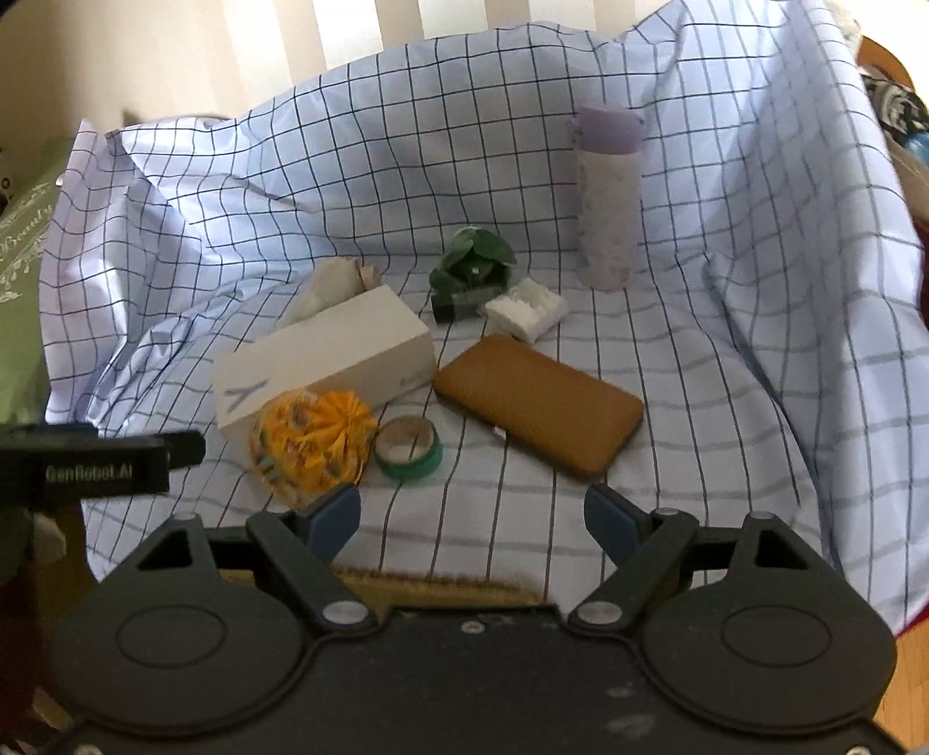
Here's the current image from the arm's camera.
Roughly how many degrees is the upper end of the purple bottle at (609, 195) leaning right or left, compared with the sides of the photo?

1 degree left.

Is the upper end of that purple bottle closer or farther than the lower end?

Closer.

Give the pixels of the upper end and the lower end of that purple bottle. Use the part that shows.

(604, 99) and (609, 291)

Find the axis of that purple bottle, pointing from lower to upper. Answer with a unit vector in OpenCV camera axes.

(-0.17, -0.74, -0.65)

